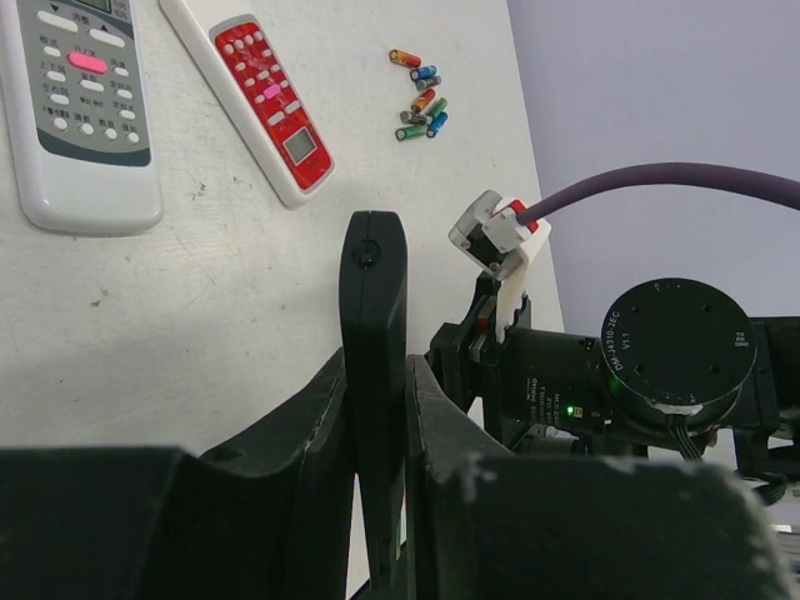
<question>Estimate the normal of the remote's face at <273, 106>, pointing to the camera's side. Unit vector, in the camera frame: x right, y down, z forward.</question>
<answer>x=0.82, y=-0.12, z=-0.55</answer>
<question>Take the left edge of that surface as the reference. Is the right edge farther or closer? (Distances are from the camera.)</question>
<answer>Farther</answer>
